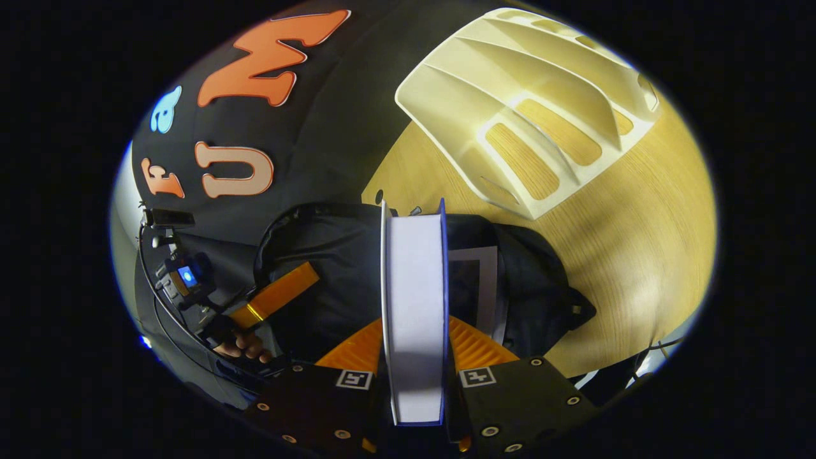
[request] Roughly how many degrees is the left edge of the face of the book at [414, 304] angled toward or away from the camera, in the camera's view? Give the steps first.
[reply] Normal (right, down, forward): x=-0.05, y=-0.25, z=-0.97
Result: 1° away
